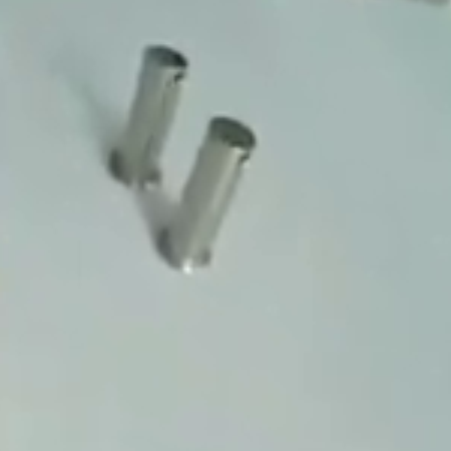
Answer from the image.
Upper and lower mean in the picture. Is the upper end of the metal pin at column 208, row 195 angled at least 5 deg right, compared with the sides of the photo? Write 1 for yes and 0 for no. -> 1
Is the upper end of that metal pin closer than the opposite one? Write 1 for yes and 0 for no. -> 1
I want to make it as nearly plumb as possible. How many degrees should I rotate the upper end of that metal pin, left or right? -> Turn it right by 1 deg.
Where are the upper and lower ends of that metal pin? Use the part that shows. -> column 236, row 120 and column 177, row 268
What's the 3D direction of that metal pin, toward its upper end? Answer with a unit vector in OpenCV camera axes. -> [0.36, -0.72, -0.60]
